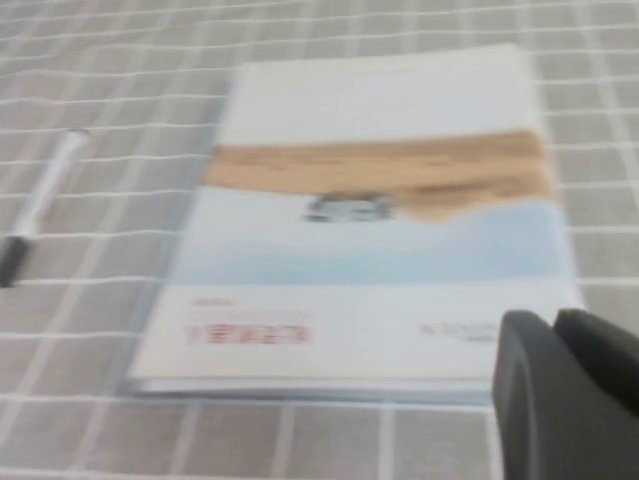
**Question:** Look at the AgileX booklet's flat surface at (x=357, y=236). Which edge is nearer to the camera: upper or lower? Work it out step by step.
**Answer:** Normal (right, down, forward): x=-0.12, y=-0.68, z=-0.72
Result: lower

